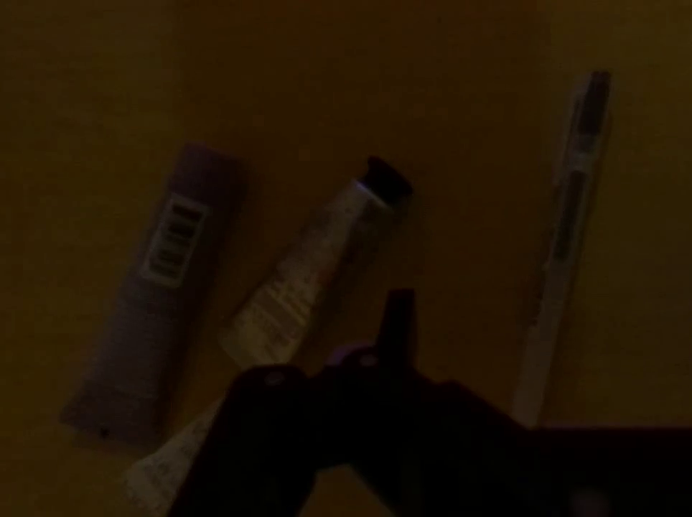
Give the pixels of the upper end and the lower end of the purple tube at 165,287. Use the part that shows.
222,154 and 101,438
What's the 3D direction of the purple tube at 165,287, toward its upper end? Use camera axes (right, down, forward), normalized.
x=0.40, y=-0.91, z=-0.14
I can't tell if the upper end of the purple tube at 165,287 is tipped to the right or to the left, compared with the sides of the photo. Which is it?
right
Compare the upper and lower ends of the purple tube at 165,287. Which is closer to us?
upper
